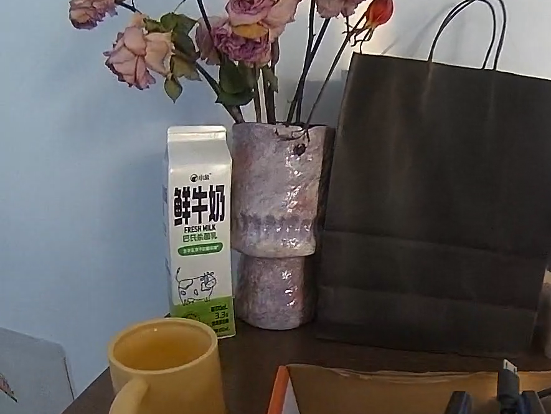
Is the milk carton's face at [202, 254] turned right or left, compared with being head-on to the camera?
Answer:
right
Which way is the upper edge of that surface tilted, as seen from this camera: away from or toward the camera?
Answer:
toward the camera
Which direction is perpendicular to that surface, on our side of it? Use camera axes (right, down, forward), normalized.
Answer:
x=0.33, y=0.16, z=-0.93
